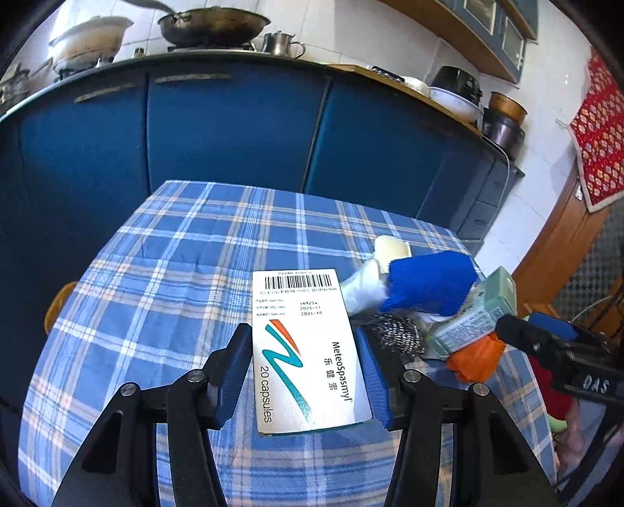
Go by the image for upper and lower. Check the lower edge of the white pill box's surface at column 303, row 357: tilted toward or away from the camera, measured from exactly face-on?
toward
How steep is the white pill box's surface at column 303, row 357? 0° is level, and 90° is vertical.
11°
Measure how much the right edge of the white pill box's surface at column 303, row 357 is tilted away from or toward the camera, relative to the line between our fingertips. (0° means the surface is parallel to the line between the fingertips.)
2° away
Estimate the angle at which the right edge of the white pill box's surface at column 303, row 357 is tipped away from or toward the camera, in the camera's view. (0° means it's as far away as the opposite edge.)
2° away
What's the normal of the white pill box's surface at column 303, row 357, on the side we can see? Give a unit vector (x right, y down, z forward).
(0.06, -0.68, -0.73)
